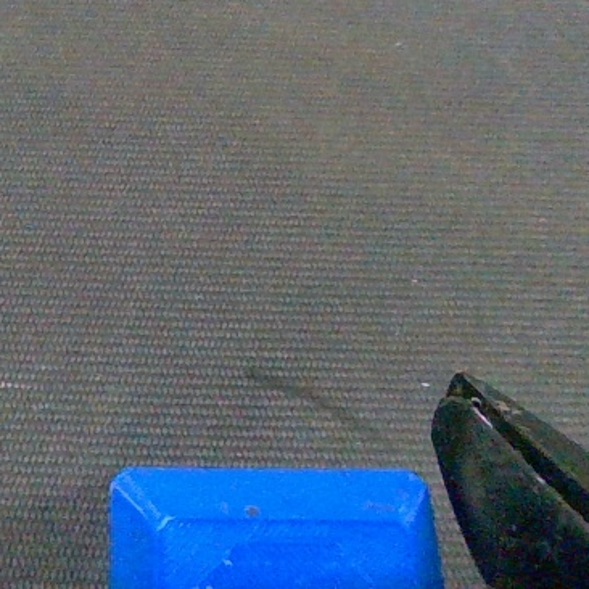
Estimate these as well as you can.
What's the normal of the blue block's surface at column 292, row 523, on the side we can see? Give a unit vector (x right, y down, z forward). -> [0.16, -0.89, -0.42]
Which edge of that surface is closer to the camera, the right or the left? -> Left
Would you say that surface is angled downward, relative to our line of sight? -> No
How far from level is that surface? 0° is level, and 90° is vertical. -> 44°
